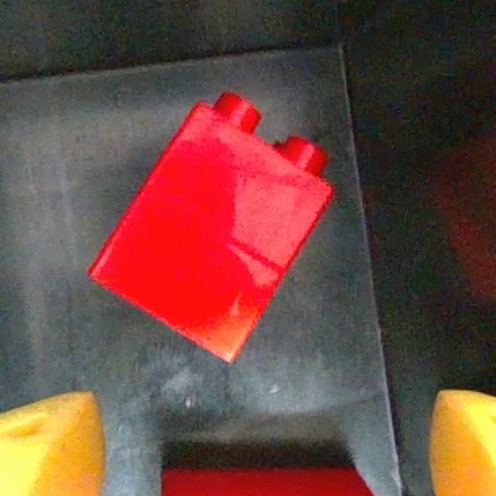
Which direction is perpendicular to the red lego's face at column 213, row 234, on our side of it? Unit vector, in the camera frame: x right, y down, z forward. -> [0.11, 0.09, -0.99]
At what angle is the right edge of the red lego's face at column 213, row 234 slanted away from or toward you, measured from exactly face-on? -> away from me by 4 deg
